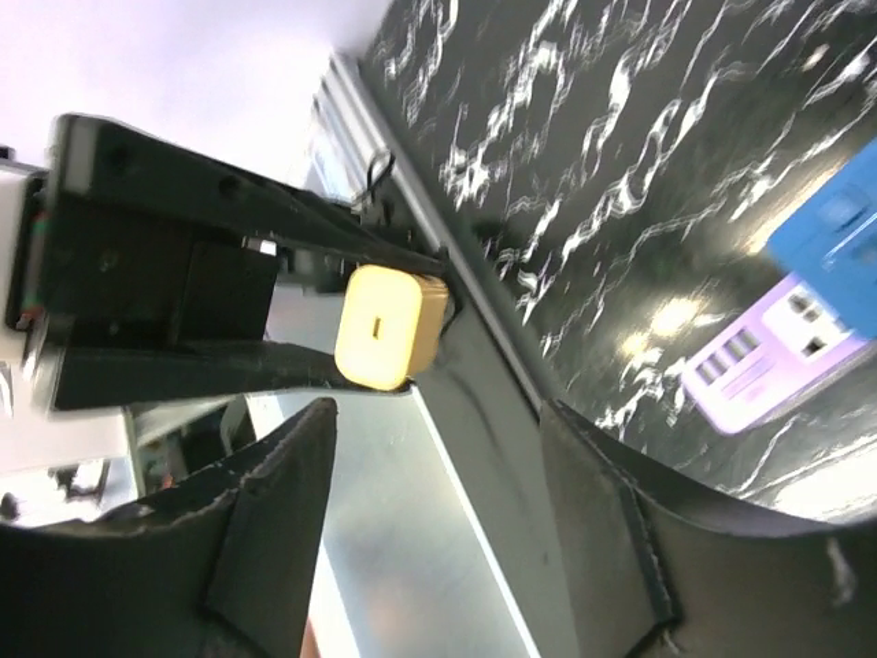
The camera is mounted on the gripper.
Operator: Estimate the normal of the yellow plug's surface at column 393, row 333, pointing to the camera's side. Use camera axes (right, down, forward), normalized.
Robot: x=-0.22, y=0.04, z=-0.97
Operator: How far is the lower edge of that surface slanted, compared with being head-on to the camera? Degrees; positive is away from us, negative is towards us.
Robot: 3
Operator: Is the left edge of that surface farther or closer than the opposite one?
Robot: Farther.
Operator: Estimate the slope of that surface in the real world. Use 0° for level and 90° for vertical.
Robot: 38°.
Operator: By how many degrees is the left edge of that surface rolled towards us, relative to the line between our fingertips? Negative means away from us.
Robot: -12
